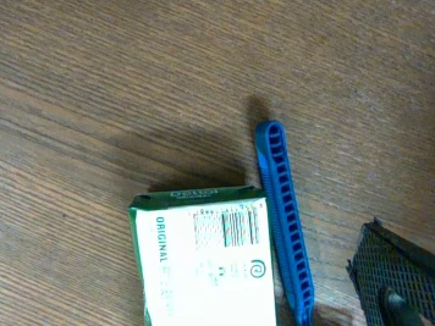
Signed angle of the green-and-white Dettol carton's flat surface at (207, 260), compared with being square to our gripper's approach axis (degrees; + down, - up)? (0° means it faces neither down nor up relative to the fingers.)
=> -26
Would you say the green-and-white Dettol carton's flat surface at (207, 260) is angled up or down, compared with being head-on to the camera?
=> Down.
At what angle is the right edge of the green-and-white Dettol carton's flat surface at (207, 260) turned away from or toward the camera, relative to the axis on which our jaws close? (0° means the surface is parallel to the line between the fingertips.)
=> Away from the camera by 1°.
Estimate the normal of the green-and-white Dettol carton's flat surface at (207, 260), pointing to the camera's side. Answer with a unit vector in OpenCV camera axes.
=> (0.15, 0.13, -0.98)
